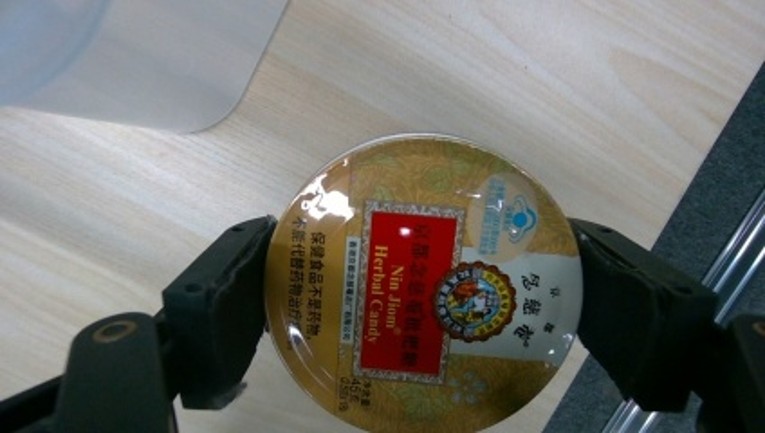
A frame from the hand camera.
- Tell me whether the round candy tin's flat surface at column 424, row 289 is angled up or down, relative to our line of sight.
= Down
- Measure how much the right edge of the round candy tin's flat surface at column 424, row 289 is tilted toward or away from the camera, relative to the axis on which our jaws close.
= Toward the camera by 2°
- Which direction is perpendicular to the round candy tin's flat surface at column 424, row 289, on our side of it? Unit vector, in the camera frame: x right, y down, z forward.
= [-0.02, 0.14, -0.99]
